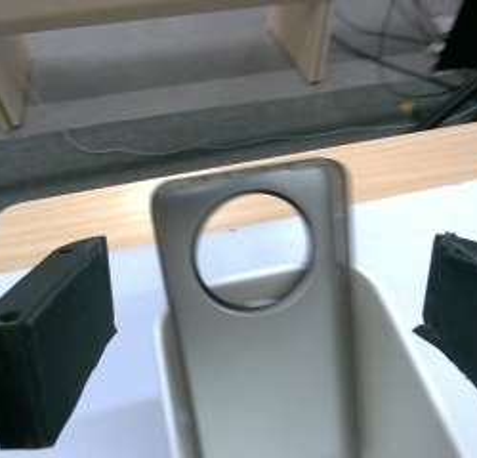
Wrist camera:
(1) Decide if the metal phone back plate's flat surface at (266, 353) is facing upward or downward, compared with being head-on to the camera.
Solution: down
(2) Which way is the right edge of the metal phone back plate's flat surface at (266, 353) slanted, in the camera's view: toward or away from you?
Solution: away
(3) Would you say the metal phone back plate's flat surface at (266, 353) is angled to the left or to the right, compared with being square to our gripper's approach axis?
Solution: right
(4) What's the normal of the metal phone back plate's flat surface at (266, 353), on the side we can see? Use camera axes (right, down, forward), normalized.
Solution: (0.21, 0.21, -0.96)
